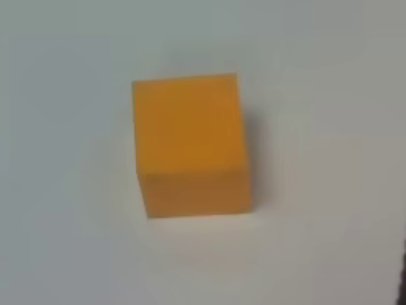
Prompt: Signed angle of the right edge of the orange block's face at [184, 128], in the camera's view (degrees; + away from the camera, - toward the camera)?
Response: -4

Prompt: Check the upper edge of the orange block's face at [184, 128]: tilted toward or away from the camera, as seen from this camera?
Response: Away

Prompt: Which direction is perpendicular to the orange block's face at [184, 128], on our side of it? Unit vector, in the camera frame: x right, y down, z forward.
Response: (-0.04, -0.46, -0.89)

